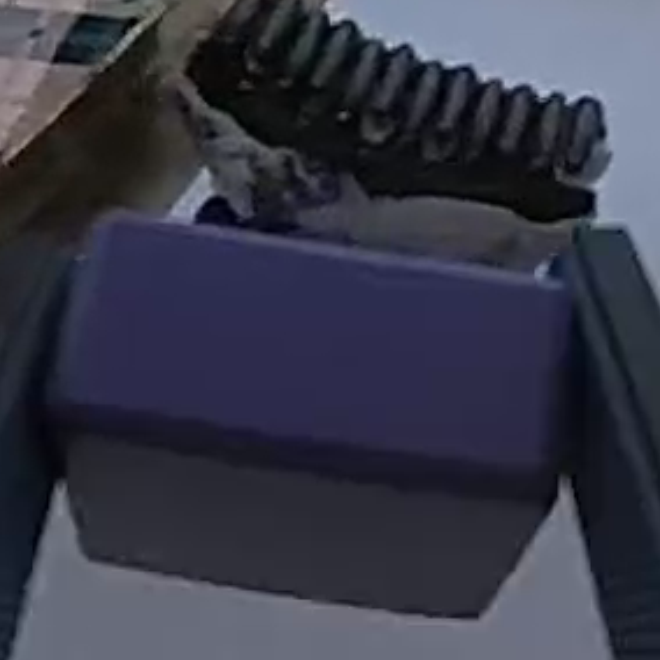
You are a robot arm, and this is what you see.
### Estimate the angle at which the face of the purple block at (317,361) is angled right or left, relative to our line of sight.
Right by 3 degrees.

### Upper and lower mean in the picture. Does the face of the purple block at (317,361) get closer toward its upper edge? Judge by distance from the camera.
No.

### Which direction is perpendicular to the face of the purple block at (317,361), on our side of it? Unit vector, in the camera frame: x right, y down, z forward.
[0.05, -0.46, -0.89]

